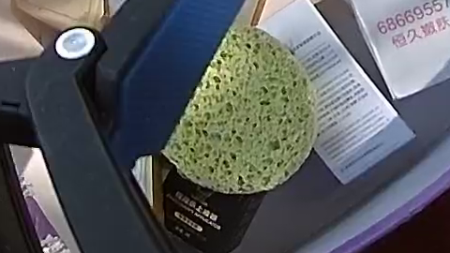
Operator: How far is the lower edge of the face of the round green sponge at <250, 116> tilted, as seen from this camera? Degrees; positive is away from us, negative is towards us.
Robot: -1
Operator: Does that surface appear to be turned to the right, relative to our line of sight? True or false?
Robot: false
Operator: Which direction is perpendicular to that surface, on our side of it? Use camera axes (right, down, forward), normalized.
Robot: (-0.30, -0.01, -0.95)
